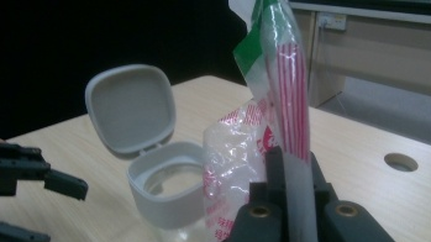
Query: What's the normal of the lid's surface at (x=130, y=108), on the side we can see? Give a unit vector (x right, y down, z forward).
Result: x=0.67, y=0.29, z=-0.68
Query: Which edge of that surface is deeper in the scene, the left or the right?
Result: Right.
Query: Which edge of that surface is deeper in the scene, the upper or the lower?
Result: Lower.
